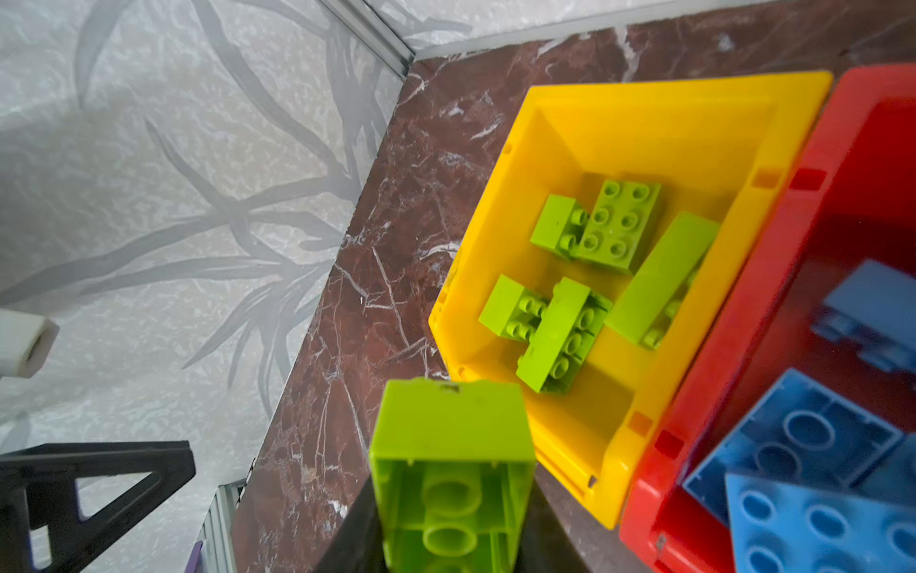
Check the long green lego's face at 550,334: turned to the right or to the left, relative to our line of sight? to the left
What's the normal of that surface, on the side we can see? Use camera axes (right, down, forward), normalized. [-0.64, -0.20, -0.74]
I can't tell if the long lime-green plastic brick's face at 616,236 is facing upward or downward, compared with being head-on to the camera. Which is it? upward
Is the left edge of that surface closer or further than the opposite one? further
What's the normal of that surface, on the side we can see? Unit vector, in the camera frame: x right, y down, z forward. [-0.62, -0.23, -0.75]
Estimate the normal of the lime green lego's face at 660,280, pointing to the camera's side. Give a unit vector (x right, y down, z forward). [-0.65, -0.24, -0.72]
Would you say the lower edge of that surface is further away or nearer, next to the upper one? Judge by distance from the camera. nearer
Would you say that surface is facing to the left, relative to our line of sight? yes
